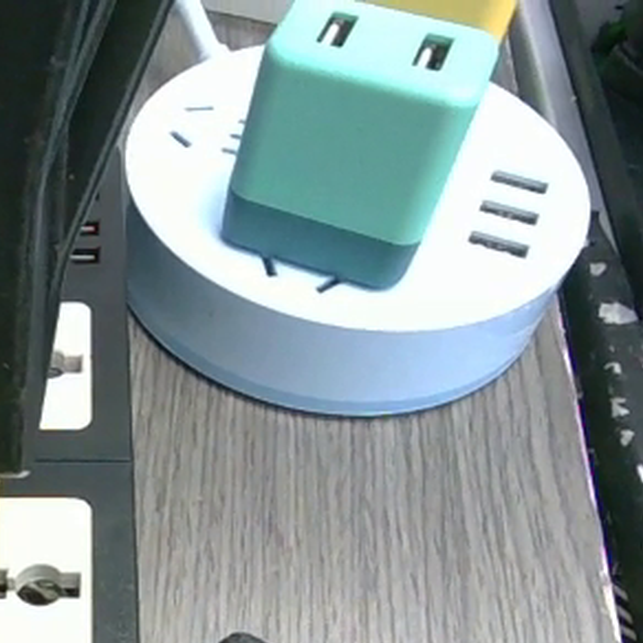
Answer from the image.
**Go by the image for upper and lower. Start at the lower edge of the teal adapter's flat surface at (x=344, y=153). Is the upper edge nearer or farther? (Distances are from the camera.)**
nearer

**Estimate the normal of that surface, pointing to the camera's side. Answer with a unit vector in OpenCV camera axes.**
x=-0.17, y=0.57, z=-0.80

